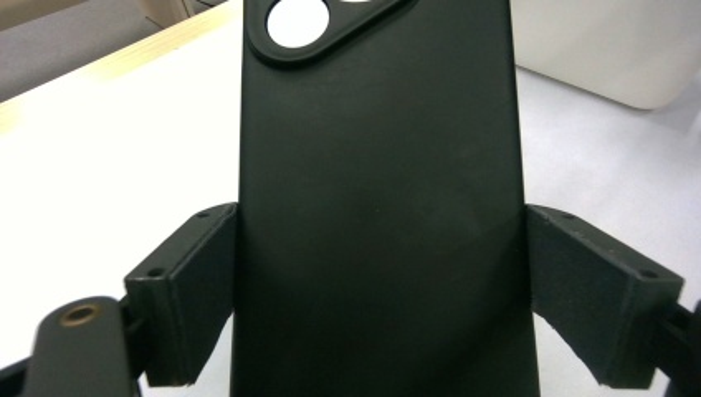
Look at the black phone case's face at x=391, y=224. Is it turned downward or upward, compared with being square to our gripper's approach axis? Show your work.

Normal (right, down, forward): [-0.02, -0.06, -1.00]
Fingers: [0.00, -0.30, 0.95]
Result: Up.

